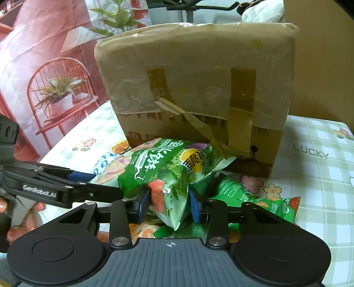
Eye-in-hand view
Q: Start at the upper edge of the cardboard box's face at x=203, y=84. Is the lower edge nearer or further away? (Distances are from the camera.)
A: Further away.
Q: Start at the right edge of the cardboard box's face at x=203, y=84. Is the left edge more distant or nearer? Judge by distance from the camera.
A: More distant.
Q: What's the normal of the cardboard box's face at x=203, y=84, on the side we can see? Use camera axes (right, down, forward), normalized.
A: x=-0.42, y=0.64, z=-0.65
